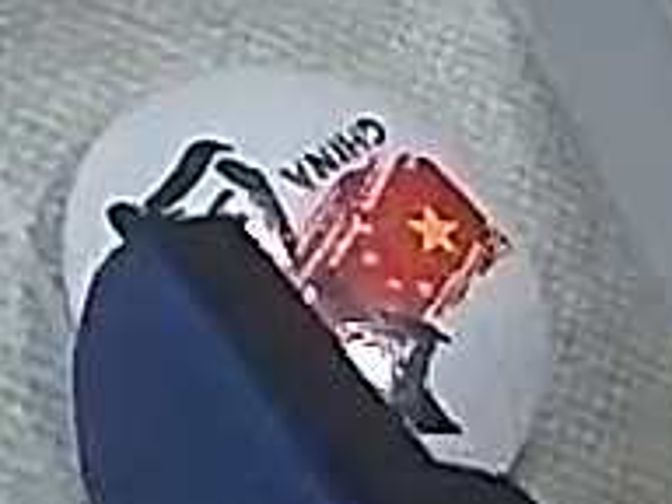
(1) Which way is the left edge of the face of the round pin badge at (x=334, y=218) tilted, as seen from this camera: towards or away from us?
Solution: Towards us.
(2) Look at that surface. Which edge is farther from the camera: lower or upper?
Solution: The upper edge.
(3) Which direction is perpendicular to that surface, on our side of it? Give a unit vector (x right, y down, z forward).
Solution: x=0.42, y=-0.56, z=-0.71
